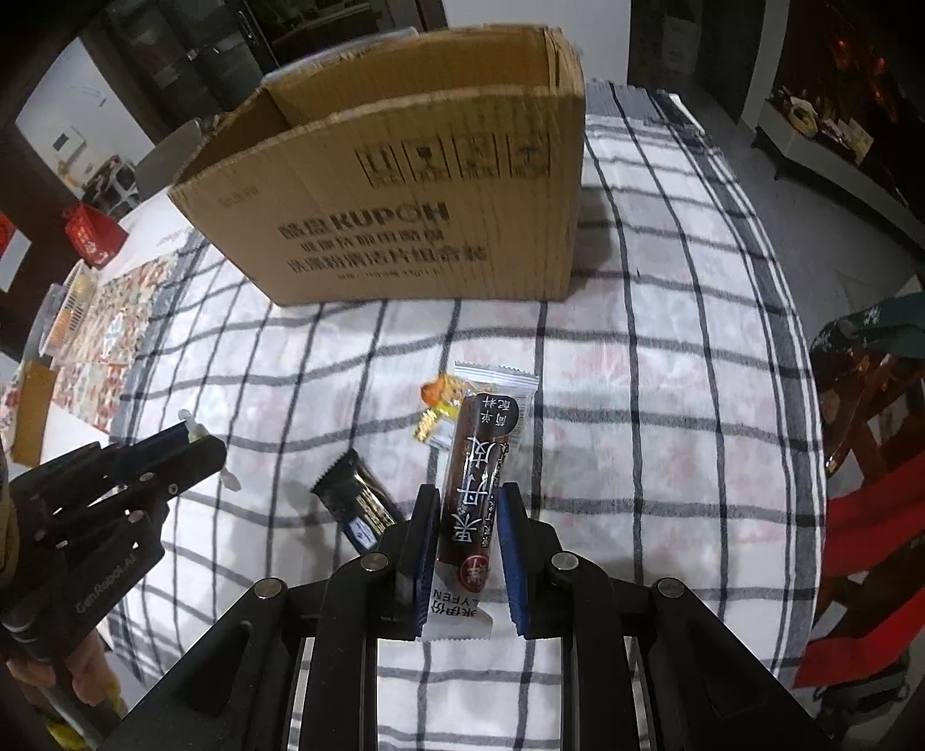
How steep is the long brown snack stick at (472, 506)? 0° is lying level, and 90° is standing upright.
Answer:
2°
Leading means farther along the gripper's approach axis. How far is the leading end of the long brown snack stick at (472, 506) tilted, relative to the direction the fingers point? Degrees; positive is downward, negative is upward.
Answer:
-60
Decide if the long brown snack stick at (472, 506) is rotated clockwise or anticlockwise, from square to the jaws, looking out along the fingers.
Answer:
clockwise
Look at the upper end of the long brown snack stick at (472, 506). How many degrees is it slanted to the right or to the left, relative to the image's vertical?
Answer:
10° right
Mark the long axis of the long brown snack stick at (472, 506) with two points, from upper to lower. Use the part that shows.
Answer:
(495, 365) and (447, 644)
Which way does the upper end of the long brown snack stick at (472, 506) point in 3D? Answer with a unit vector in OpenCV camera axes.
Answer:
x=0.17, y=-0.93, z=0.32
